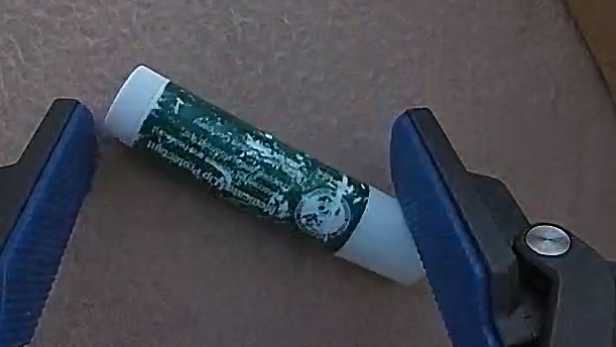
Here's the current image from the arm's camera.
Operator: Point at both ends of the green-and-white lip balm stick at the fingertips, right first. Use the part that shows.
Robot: <430, 258> and <118, 91>
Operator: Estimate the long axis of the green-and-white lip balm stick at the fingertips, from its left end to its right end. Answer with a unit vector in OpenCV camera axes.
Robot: [0.85, 0.47, 0.23]
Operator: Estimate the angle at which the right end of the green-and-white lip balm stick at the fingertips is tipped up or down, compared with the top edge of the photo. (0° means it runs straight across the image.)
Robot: 28° down
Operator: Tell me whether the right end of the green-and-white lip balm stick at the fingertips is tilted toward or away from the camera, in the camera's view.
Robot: away
